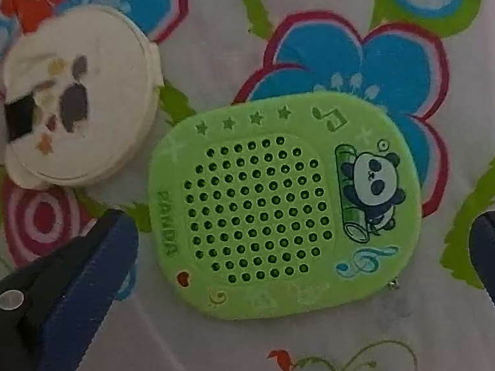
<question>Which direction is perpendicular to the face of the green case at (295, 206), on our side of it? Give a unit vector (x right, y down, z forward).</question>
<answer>x=-0.16, y=-0.05, z=-0.99</answer>
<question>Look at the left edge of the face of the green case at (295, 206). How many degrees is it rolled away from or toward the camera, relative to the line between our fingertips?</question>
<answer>Away by 2 deg</answer>
